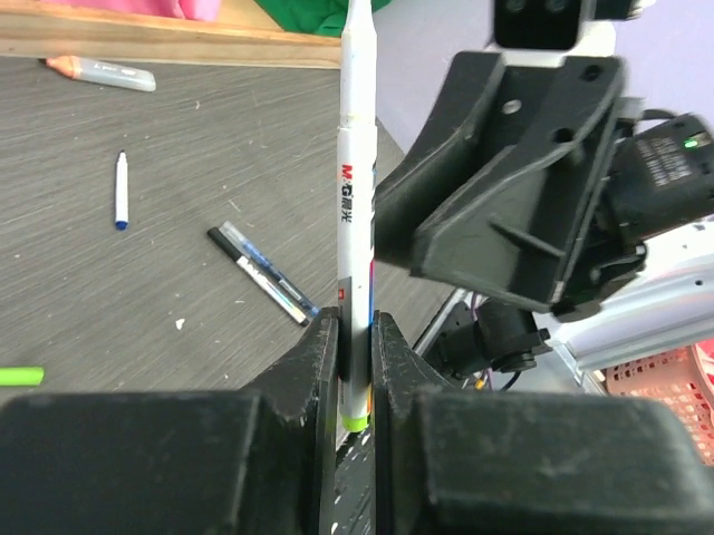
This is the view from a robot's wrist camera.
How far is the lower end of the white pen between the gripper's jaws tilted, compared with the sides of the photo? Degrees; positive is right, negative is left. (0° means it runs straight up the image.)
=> -1
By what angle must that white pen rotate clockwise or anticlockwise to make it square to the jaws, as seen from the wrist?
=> 0 degrees.
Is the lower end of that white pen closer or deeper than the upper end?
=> Deeper.
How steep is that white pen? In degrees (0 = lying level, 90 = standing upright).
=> 41 degrees.
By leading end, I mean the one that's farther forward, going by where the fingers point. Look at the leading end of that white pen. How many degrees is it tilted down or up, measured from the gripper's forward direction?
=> 62 degrees up.
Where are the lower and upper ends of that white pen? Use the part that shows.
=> x=353, y=431 and x=361, y=0
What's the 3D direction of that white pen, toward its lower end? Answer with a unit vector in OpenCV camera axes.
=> x=-0.02, y=0.93, z=0.38
